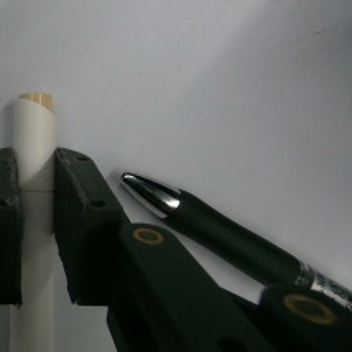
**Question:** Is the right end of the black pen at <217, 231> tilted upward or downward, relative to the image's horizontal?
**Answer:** Downward

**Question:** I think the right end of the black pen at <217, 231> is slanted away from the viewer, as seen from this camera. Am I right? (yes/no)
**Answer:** Yes

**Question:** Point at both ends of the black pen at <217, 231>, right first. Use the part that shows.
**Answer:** <350, 309> and <122, 175>

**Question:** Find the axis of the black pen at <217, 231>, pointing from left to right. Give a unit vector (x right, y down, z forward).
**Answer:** (0.79, 0.50, 0.34)

